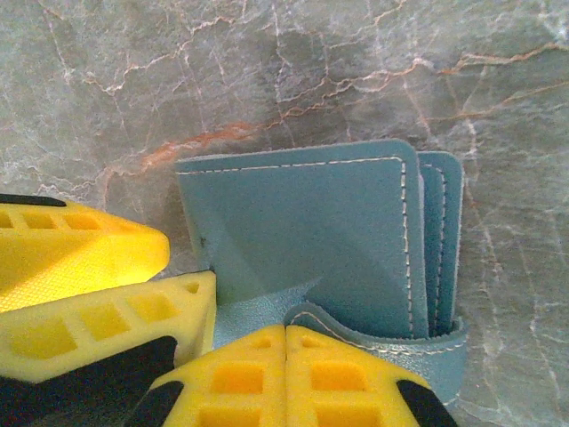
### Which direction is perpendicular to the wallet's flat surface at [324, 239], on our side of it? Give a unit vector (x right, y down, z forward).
(-0.48, 0.28, -0.83)

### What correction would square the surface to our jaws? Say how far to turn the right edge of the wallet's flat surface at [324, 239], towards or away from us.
Turn it away from us by 28°.

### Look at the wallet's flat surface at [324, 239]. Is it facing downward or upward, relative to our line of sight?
Down.

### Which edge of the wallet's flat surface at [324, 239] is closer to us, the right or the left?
Right.

